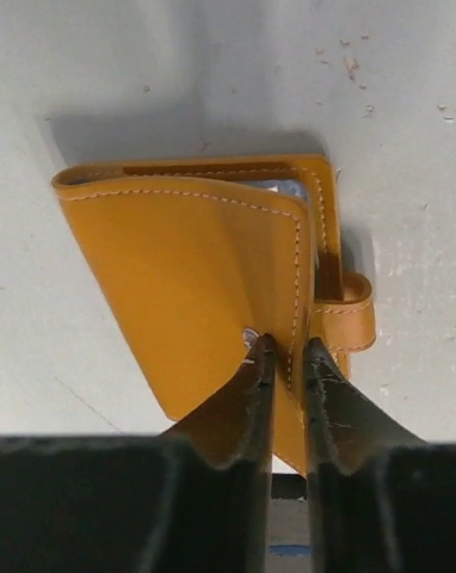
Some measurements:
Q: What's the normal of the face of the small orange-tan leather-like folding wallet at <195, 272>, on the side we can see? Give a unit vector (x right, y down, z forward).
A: (-0.35, 0.58, -0.74)
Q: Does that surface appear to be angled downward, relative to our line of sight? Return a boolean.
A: true
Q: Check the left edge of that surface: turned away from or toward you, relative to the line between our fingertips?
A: away
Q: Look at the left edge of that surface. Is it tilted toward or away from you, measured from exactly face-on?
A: away
